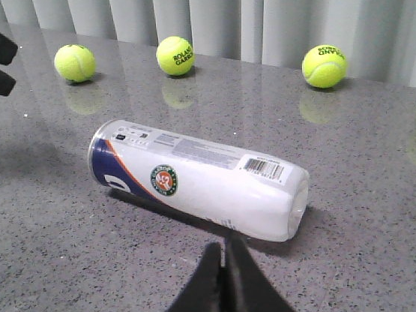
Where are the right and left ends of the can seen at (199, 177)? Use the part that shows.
(304, 211) and (90, 141)
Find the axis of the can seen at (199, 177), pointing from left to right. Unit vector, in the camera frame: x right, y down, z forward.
(0.87, 0.26, -0.41)
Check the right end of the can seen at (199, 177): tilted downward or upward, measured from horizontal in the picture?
down
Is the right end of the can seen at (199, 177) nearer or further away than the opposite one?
nearer
